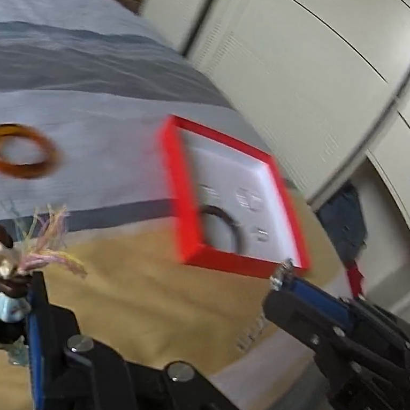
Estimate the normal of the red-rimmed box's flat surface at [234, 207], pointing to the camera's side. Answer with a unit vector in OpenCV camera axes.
[0.59, -0.56, -0.58]
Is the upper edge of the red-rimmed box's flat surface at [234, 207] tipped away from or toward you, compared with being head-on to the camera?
away
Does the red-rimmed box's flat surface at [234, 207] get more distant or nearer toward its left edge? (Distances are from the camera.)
nearer
